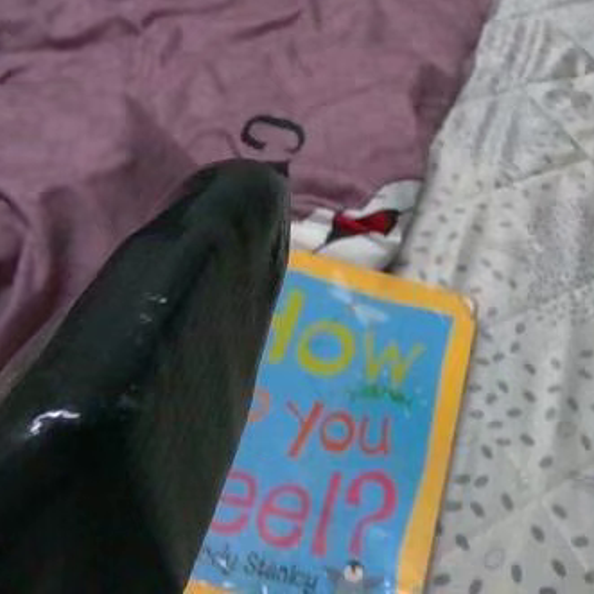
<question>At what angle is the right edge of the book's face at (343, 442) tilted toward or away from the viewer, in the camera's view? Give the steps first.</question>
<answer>Normal (right, down, forward): (0.02, -0.51, -0.86)
Result: Away from the viewer by 4°.</answer>
